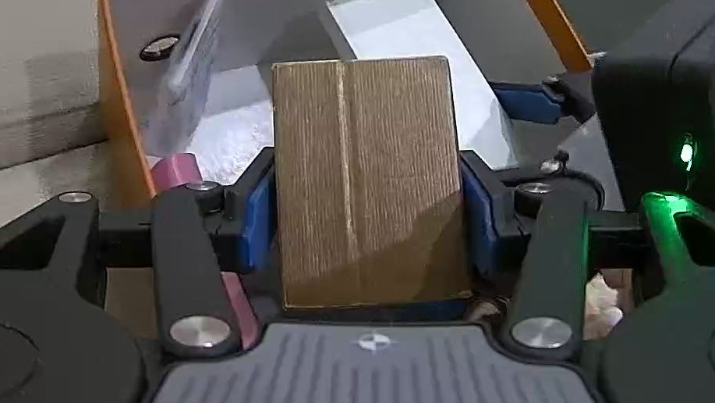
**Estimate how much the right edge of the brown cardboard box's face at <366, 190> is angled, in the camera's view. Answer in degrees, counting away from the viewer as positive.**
1

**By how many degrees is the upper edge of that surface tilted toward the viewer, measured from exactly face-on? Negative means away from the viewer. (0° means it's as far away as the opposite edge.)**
1

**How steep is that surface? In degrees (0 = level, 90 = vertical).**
24°.

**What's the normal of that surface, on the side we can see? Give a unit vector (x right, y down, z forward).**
(0.01, 0.04, -1.00)

